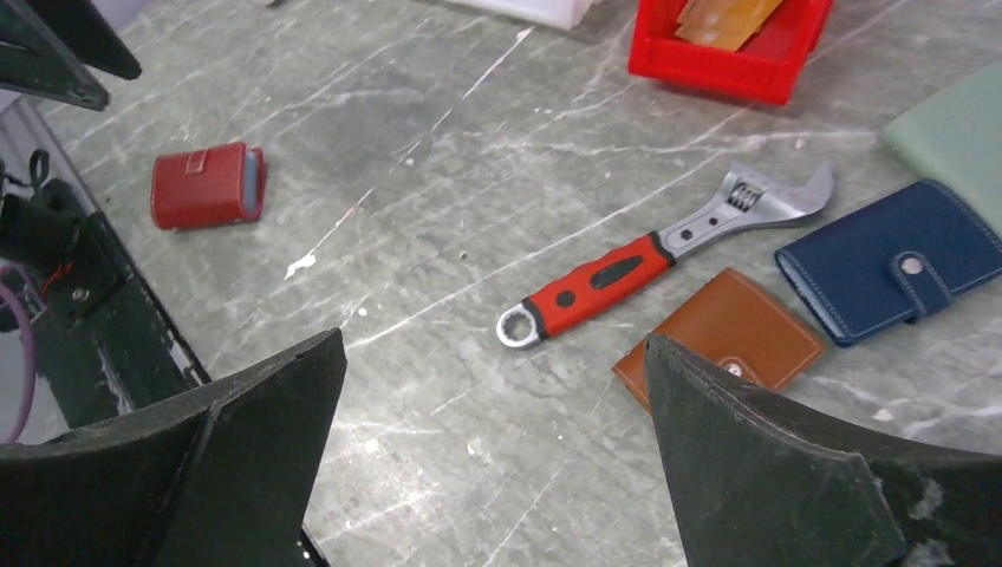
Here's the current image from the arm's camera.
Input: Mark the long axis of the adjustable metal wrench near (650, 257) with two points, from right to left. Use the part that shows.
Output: (825, 158) and (500, 341)
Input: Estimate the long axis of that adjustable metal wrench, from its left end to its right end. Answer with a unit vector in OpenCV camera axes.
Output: (0.87, -0.49, -0.06)
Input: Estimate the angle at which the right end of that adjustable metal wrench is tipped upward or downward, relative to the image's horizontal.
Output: upward by 29°
